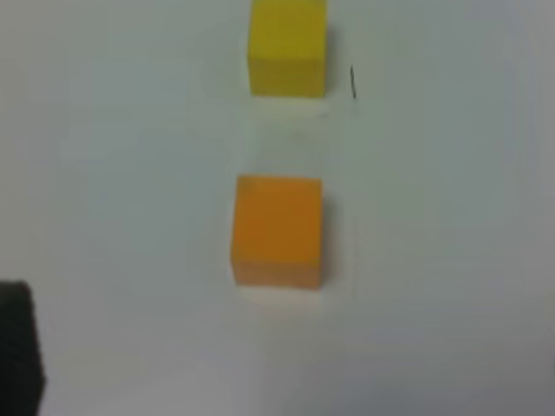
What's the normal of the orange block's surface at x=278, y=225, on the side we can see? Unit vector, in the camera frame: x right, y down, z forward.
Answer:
[0.00, -0.30, -0.95]
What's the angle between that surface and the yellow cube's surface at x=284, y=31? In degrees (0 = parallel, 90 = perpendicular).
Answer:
2 degrees
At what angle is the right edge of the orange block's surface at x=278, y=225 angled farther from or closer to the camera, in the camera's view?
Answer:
0 degrees
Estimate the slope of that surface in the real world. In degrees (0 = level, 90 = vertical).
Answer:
5 degrees
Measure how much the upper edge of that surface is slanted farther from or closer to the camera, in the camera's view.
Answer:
Farther from the camera by 16 degrees
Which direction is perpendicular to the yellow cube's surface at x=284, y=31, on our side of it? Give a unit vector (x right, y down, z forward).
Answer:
[0.00, -0.34, -0.94]
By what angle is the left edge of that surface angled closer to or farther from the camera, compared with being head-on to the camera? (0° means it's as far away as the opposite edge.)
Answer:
0 degrees
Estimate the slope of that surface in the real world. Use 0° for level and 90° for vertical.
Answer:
3 degrees
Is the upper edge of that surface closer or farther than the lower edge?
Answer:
Farther
